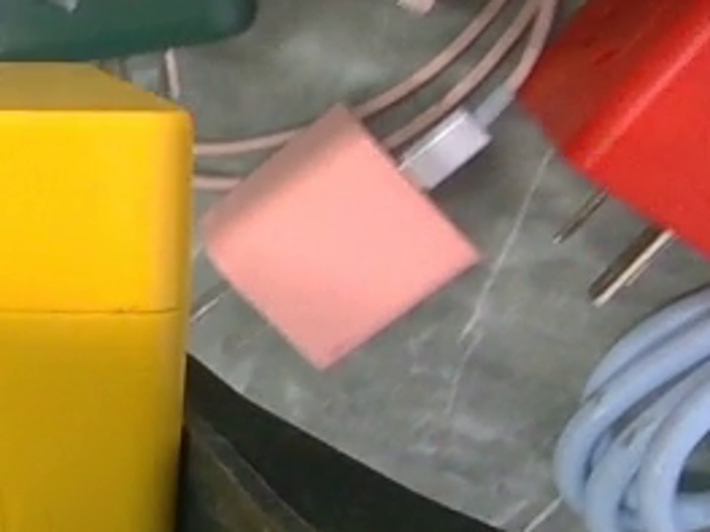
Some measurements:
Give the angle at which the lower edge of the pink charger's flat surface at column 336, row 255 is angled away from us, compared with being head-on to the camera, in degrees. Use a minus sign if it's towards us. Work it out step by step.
Normal (right, down, forward): (0.17, 0.39, -0.91)
Result: 23
